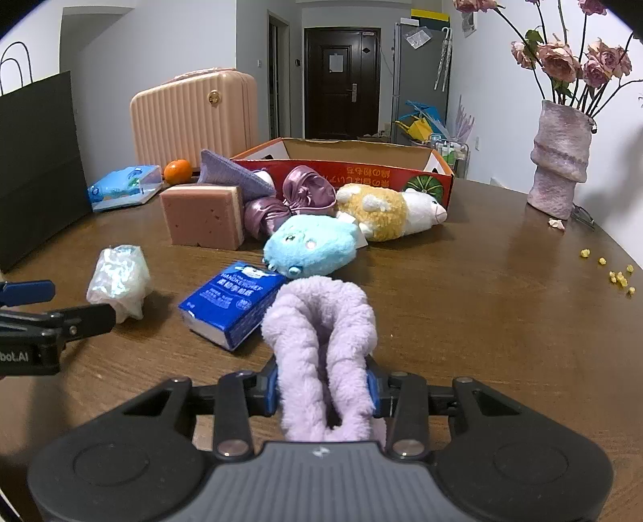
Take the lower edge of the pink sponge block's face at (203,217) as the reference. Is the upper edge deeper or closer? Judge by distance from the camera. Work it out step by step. Normal (right, down, forward): (-0.24, 0.51, -0.83)
Result: Closer
